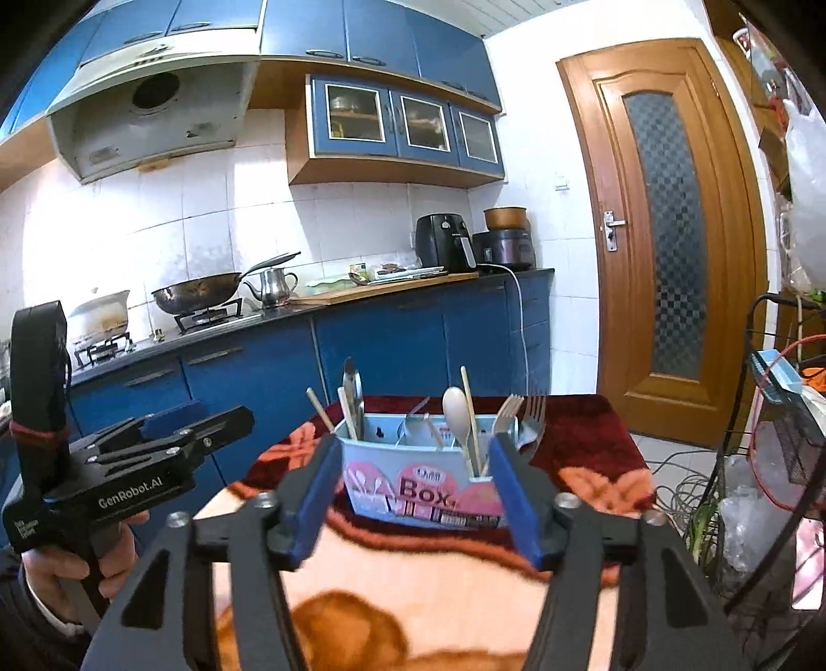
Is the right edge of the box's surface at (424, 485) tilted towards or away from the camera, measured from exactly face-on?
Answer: Towards the camera
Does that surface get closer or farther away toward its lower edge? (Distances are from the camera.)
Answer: Farther away
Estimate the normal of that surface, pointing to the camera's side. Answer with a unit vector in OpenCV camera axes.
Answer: x=-0.27, y=0.24, z=-0.93
